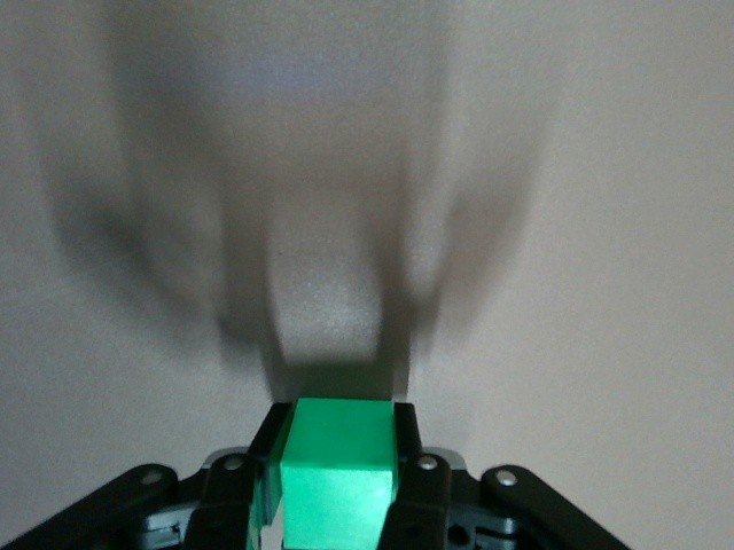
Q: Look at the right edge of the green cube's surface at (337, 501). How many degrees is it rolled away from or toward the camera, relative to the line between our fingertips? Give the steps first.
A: Normal (right, down, forward): [-0.02, 0.25, -0.97]
Line between the fingertips: [1.00, -0.02, -0.01]
Result: 1 degree toward the camera
